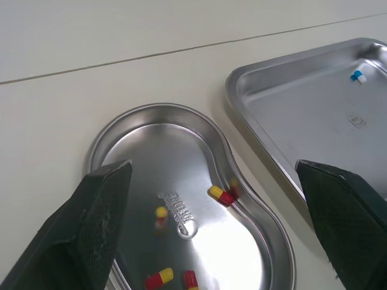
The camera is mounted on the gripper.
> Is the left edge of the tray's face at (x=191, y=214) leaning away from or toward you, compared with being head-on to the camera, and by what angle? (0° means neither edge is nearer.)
9° toward.
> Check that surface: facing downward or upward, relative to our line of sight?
Up.
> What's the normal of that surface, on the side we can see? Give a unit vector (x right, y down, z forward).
(0.15, -0.51, -0.85)
